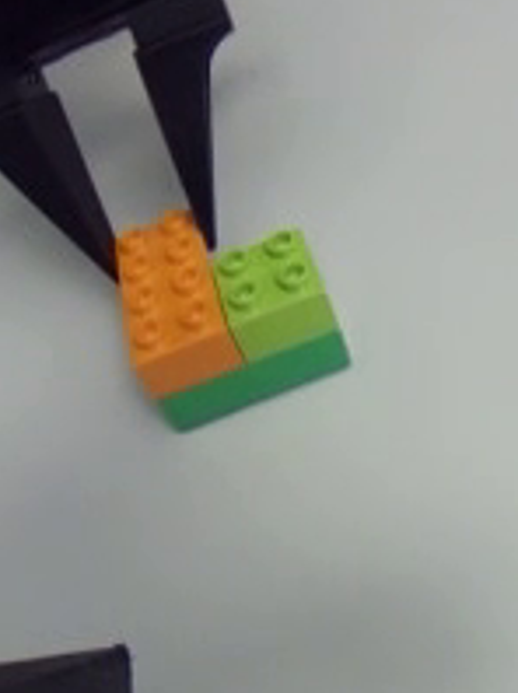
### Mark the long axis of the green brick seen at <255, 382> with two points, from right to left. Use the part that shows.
<344, 345> and <166, 420>

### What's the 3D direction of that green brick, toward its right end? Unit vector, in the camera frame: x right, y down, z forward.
[0.92, -0.38, -0.10]

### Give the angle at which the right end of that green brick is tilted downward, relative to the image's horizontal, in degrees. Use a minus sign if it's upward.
-23

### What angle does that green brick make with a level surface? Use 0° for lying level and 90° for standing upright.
2°

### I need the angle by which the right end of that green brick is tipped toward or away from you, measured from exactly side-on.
7° toward me

